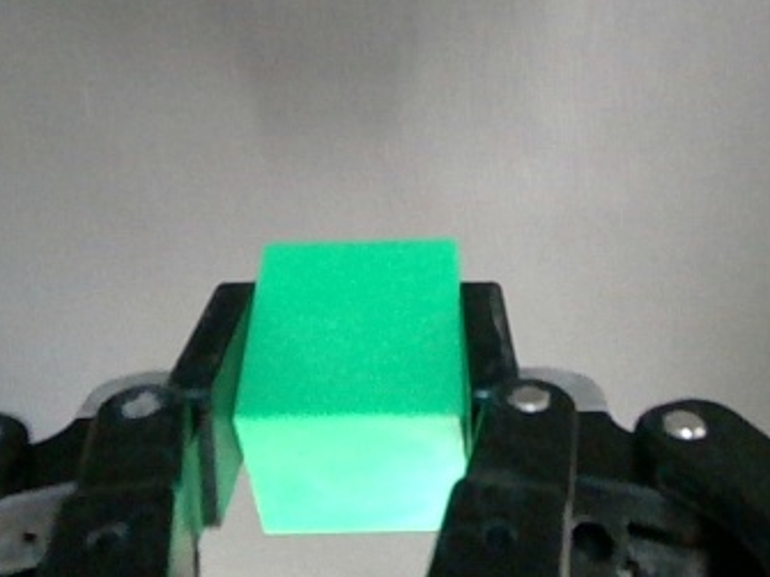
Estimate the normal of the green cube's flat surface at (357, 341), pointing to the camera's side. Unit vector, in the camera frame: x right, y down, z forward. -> [-0.05, -0.63, -0.78]
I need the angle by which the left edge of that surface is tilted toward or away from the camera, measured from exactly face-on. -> away by 5°
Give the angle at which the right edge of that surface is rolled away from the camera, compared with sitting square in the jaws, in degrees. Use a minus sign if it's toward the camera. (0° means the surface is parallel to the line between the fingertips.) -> 0
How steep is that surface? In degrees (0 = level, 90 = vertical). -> 87°
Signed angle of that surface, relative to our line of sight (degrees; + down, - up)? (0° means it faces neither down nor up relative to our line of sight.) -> -36
